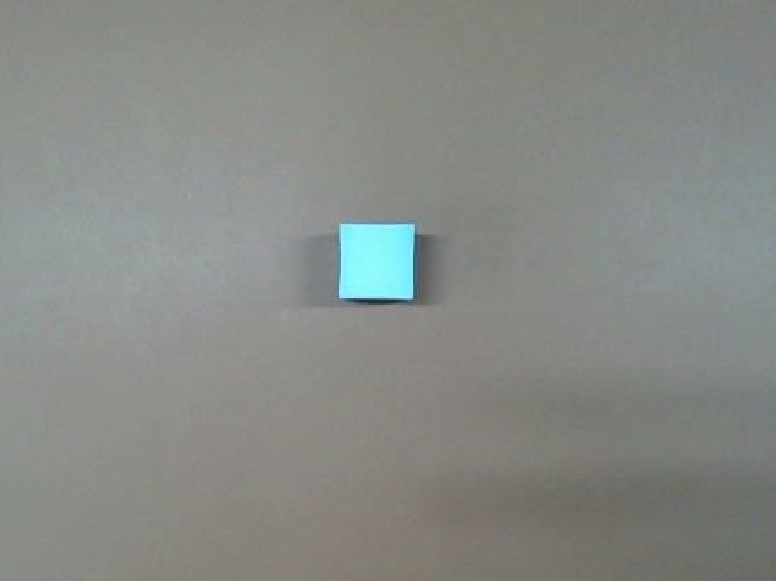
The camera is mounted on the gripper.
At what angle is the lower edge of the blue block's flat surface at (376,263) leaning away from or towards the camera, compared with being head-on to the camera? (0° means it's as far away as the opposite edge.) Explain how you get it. Normal (right, down, forward): x=0.03, y=-0.02, z=-1.00
Result: 3 deg towards
